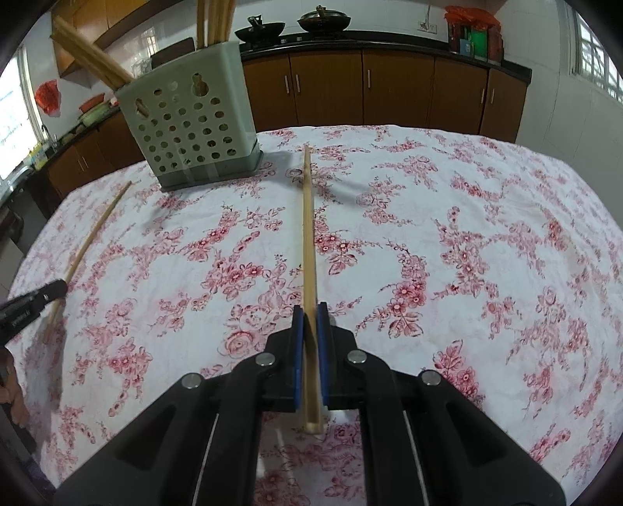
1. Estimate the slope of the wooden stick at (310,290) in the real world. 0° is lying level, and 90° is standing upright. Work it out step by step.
Ends: upper (306,145); lower (313,433)
Axis, lower to upper (right, down, forward): [-0.02, -0.75, 0.66]
Up: [-0.09, -0.64, -0.76]
Result: 1°
